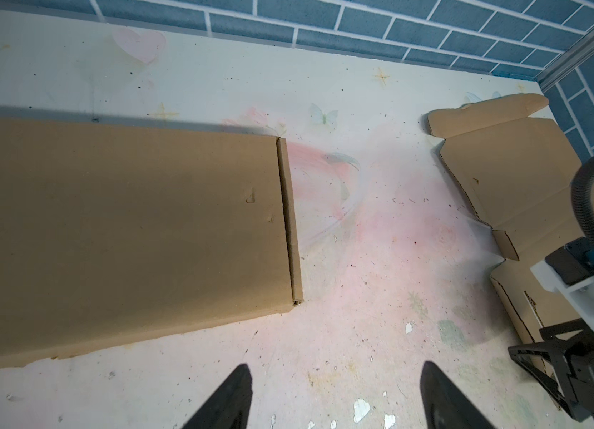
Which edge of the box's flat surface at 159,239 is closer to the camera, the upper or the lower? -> The lower edge
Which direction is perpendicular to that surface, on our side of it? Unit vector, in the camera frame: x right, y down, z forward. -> [0.19, -0.36, -0.91]
